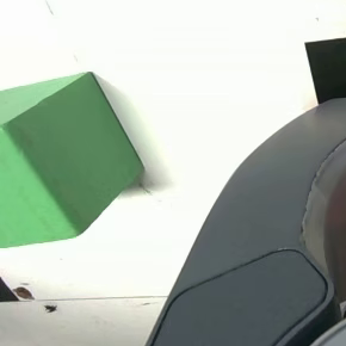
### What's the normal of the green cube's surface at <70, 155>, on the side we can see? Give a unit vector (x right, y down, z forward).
[0.82, -0.12, -0.56]

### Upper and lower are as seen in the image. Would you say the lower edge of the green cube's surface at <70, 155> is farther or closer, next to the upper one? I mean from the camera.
Closer

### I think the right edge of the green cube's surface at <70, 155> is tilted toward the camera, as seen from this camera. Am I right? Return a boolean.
False

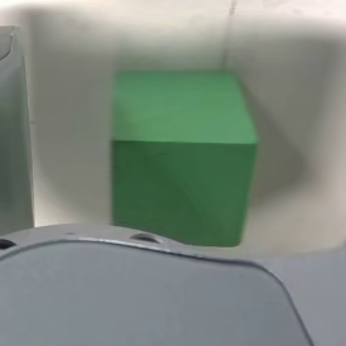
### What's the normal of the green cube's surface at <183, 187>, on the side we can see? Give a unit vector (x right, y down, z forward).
[0.07, 0.62, -0.78]

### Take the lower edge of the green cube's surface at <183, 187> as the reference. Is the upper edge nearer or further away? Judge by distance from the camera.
Nearer

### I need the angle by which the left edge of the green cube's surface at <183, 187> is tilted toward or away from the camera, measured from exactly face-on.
6° toward

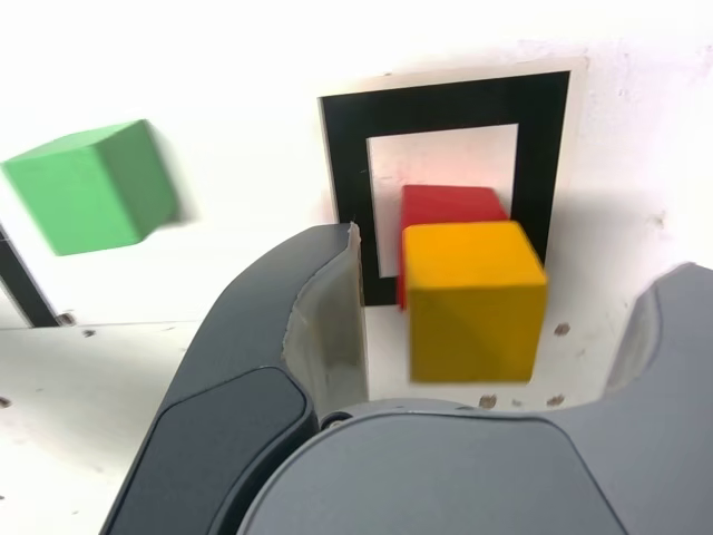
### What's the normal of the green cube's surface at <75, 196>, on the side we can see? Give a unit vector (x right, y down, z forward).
[-0.04, 0.51, -0.86]

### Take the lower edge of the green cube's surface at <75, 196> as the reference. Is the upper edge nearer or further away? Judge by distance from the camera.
Nearer

